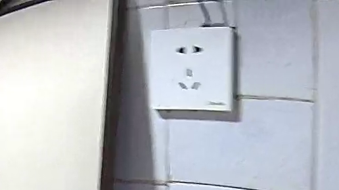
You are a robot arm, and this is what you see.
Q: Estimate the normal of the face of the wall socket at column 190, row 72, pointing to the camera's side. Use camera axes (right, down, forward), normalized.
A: x=-0.49, y=-0.12, z=-0.87
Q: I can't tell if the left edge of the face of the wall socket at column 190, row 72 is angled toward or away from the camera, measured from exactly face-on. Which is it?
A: Away
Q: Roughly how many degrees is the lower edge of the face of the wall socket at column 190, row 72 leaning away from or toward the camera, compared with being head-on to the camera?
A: Toward by 11°
